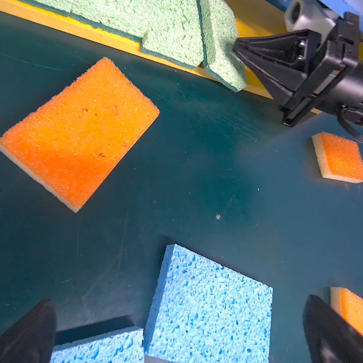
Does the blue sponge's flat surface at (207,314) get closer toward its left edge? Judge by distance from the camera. yes
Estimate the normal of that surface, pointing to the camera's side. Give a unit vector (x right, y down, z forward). [0.52, -0.24, -0.82]
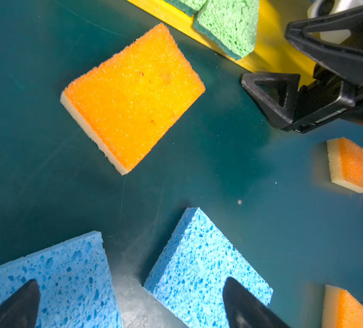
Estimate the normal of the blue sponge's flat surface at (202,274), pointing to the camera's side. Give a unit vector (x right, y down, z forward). [0.63, -0.18, -0.76]
